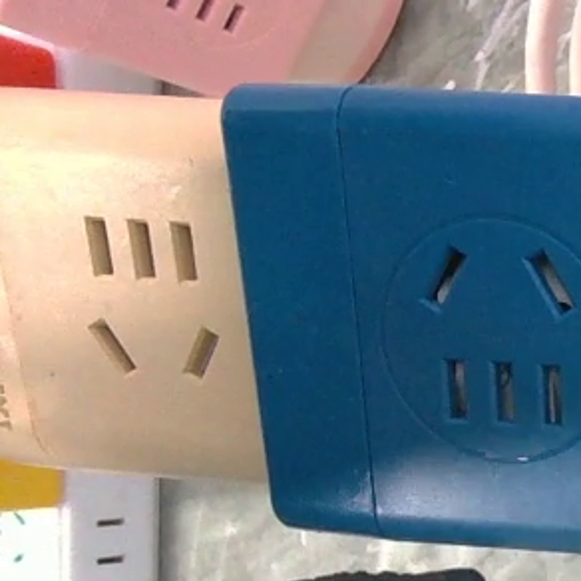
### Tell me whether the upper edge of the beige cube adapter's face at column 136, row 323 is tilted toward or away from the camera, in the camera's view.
toward

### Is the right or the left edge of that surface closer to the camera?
right

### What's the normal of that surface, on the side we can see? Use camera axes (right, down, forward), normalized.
[-0.59, 0.12, -0.80]

